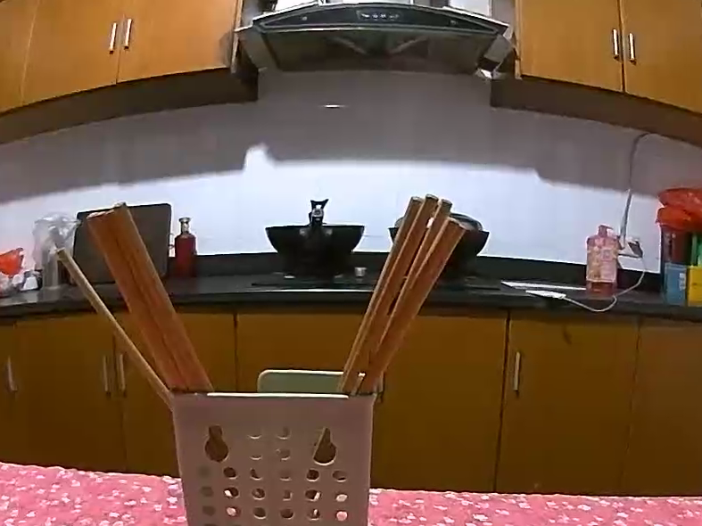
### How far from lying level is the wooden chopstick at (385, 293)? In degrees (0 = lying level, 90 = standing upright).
65°.

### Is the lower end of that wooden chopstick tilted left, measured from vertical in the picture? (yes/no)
Yes.

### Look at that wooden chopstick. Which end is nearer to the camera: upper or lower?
Upper.

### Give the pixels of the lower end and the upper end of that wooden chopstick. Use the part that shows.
(345, 392) and (427, 194)

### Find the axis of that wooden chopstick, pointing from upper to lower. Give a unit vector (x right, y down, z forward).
x=-0.33, y=0.89, z=0.30

